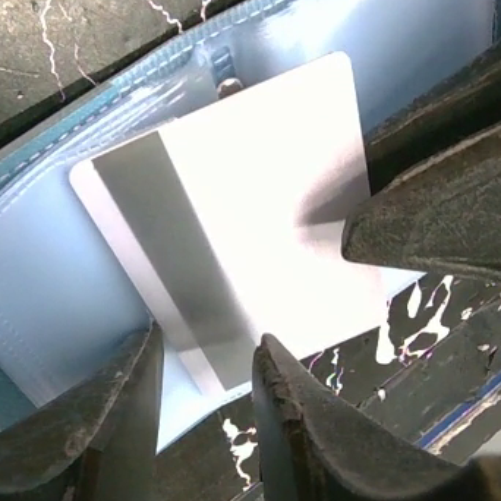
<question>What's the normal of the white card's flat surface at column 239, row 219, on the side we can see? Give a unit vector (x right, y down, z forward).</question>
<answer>x=0.32, y=0.60, z=-0.73</answer>
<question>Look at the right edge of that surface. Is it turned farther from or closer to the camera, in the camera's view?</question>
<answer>Farther</answer>
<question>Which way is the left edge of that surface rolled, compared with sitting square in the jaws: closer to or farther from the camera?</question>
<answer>Closer</answer>
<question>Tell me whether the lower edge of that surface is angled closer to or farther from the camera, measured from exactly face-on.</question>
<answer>Farther</answer>
